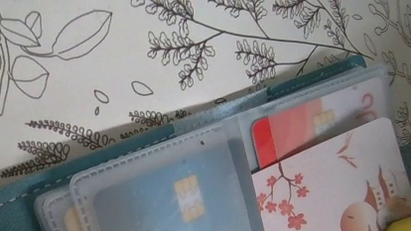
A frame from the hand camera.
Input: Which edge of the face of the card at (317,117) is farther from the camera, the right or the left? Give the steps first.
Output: Normal (right, down, forward): (0.51, -0.23, -0.83)
Result: Right.
